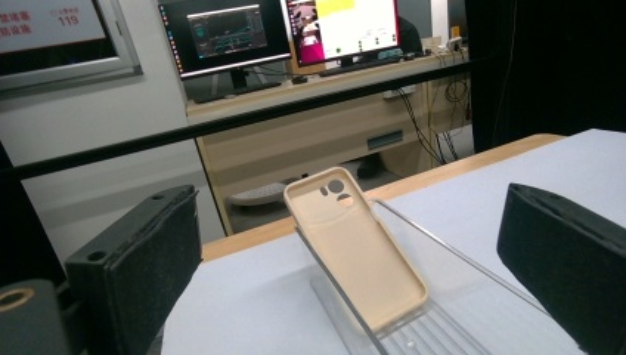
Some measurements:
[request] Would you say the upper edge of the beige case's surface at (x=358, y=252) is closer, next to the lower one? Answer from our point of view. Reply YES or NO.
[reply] NO
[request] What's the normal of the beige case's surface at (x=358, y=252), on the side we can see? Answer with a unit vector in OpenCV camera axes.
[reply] [0.04, -0.60, -0.80]
